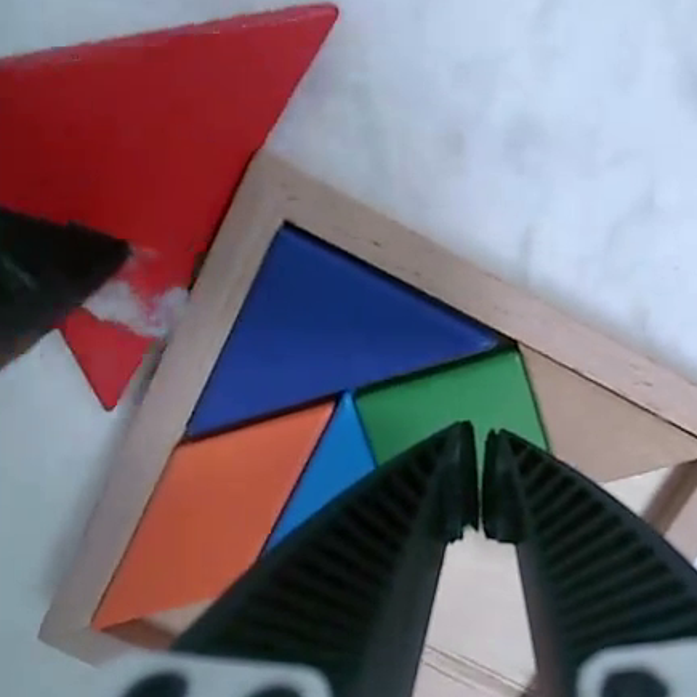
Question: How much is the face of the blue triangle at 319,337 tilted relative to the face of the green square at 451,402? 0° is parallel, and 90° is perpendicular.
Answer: 1°

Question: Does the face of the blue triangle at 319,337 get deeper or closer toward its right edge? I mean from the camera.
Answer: closer

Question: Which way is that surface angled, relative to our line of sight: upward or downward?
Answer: down

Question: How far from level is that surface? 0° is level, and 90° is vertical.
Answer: 3°

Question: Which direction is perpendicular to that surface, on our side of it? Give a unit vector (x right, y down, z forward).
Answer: (-0.19, 0.27, -0.94)

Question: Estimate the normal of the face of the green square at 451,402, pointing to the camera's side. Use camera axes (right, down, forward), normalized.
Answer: (-0.19, 0.25, -0.95)

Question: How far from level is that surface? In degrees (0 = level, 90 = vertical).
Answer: 2°

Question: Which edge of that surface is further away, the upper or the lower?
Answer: lower

